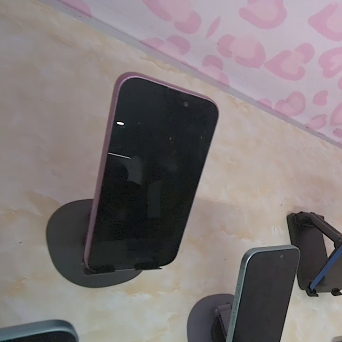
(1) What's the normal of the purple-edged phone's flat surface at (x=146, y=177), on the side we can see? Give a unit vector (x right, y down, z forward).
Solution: (0.33, 0.44, -0.83)
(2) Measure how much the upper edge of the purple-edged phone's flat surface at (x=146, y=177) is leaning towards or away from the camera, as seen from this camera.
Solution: Towards by 28 degrees
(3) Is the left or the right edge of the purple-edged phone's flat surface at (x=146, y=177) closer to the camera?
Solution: Left
